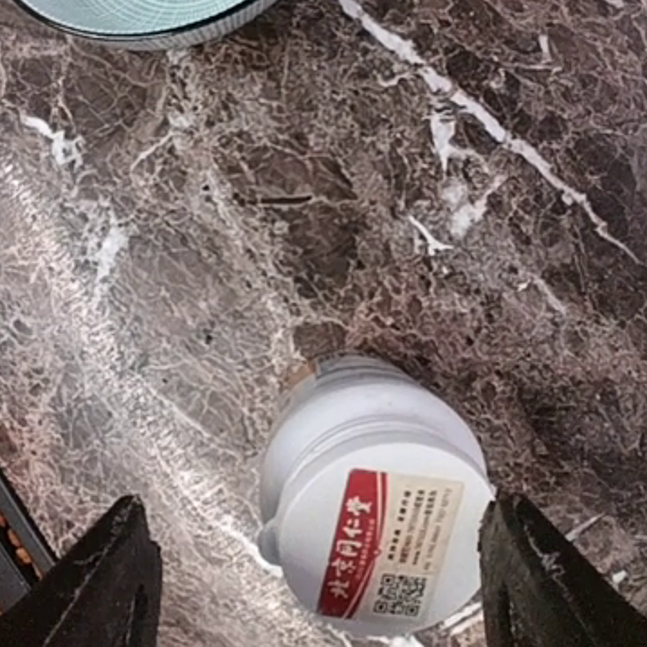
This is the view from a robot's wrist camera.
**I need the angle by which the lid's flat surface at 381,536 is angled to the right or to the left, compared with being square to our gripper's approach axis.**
To the left by 1°.

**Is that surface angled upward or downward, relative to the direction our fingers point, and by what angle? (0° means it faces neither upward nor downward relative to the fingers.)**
Upward by 29°.

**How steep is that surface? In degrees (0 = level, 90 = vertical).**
5°.

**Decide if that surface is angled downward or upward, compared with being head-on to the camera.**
Downward.

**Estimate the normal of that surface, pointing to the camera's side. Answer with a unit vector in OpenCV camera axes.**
x=-0.02, y=0.12, z=-0.99

